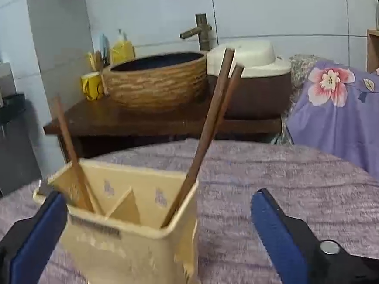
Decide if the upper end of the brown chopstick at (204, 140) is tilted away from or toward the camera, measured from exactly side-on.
toward

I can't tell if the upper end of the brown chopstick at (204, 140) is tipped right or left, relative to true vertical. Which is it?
right

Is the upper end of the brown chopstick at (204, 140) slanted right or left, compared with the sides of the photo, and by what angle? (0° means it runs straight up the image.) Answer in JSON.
{"direction": "right", "degrees": 20}

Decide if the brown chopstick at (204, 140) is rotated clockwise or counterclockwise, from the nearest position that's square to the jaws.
clockwise

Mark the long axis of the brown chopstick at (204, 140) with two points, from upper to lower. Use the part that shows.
(234, 49) and (169, 229)

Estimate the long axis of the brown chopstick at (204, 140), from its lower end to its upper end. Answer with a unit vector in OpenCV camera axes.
[0.32, -0.92, -0.25]

